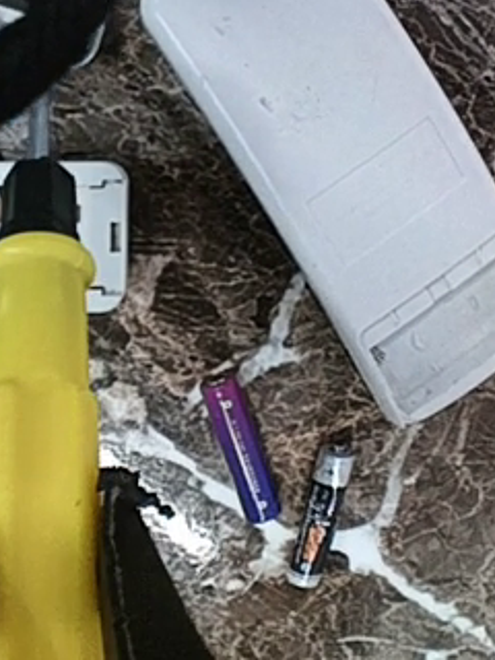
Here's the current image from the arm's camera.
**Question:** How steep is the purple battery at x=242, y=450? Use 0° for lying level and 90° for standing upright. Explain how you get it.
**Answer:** Ends: upper x=217, y=380; lower x=268, y=521
Axis, lower to upper (right, down, forward): (-0.35, -0.91, -0.23)
Up: (0.13, 0.22, -0.97)
Result: 1°

